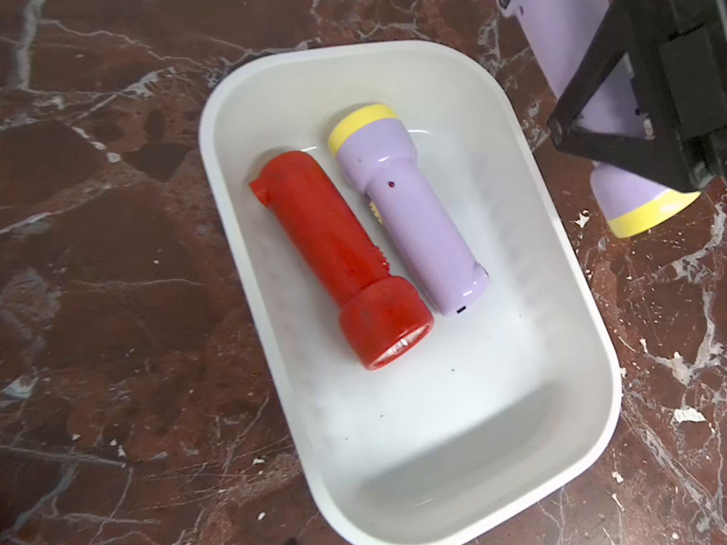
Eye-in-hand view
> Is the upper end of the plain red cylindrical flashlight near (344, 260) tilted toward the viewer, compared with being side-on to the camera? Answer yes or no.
no
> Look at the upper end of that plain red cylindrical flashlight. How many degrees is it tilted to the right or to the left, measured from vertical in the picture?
33 deg left
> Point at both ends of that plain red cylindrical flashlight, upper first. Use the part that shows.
(277, 156) and (404, 353)
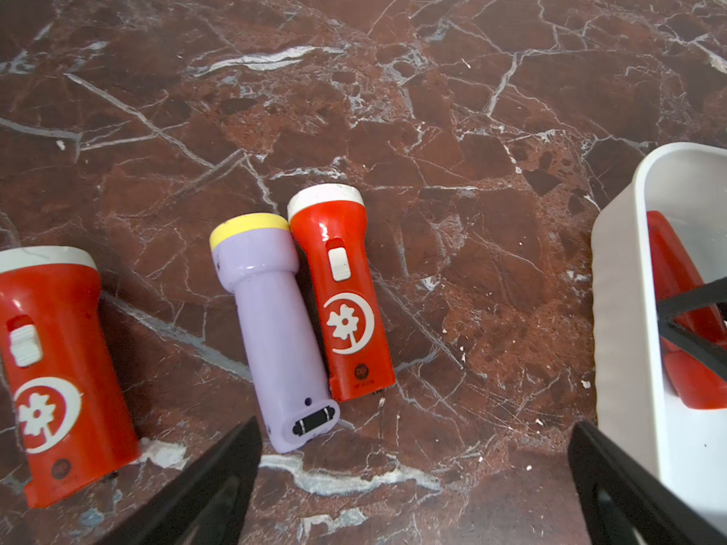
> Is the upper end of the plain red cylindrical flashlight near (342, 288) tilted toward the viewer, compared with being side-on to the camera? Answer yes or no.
no
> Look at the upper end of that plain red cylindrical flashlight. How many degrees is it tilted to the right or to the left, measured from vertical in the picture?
13 deg left
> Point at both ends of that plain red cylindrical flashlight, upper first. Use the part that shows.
(318, 184) and (367, 394)
